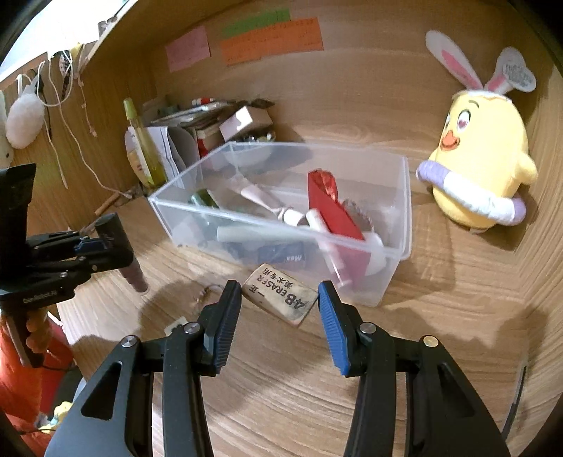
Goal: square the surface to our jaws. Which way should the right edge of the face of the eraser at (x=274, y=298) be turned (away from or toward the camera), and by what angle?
Turn it 3 degrees away from the camera.
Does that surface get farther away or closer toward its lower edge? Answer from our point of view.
Closer.
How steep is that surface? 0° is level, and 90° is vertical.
12 degrees.
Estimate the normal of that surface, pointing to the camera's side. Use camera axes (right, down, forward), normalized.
[-0.04, -0.64, -0.77]
